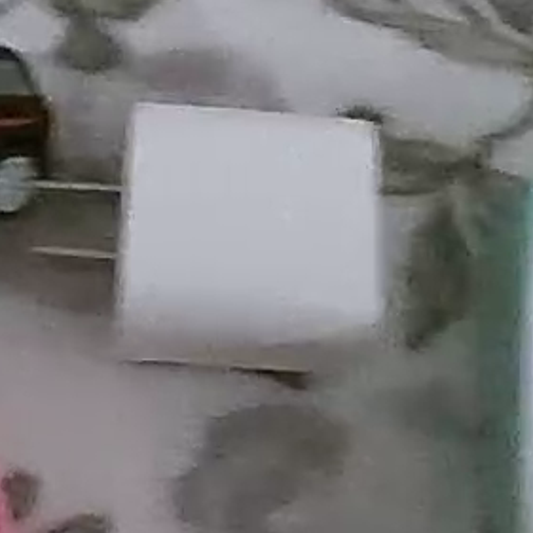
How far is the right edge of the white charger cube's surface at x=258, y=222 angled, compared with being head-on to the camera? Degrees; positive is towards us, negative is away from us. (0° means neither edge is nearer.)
-9

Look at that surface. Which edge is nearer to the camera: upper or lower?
The lower edge

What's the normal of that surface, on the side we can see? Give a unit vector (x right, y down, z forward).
[0.15, -0.39, -0.91]

